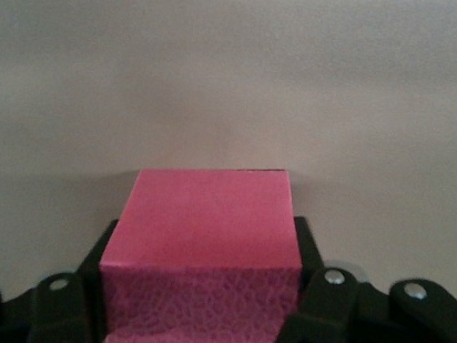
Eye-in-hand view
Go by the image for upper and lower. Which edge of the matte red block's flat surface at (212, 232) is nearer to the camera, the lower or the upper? The lower edge
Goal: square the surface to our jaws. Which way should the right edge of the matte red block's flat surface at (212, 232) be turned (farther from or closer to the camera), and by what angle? Turn it closer to the camera by 1°
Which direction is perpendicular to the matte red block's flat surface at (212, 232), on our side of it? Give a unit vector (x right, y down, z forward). [0.01, -0.87, -0.49]
